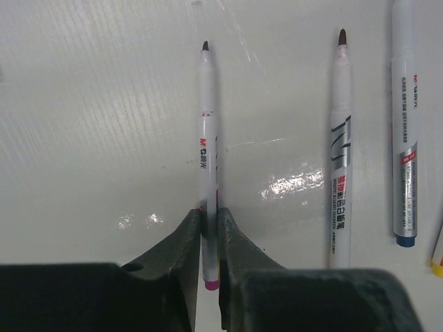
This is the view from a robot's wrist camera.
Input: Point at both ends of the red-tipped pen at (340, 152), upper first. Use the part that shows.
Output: (340, 29) and (339, 269)
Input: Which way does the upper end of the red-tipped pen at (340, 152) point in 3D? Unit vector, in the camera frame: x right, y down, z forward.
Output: x=-0.10, y=-0.97, z=-0.24
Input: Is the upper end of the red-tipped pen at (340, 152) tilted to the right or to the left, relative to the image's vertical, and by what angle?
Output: 0 deg.
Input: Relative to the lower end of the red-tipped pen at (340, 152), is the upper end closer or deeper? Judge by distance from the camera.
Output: Closer.
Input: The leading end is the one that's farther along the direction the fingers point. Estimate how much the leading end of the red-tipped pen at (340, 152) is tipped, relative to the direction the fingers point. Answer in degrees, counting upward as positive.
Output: 57
